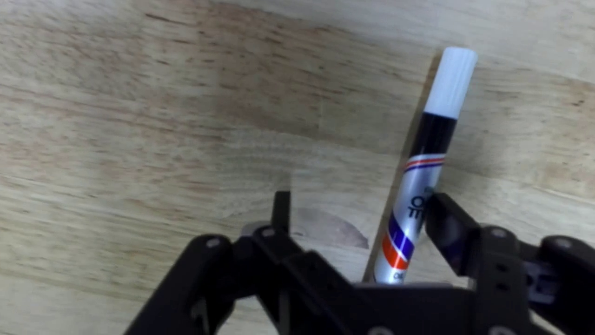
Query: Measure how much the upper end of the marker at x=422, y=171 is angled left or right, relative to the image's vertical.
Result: 18° right
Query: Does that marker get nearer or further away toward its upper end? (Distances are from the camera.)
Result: Nearer
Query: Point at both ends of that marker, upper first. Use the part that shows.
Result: x=462, y=48 and x=385, y=285
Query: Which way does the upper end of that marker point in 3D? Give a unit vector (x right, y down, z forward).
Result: [0.22, -0.95, -0.23]
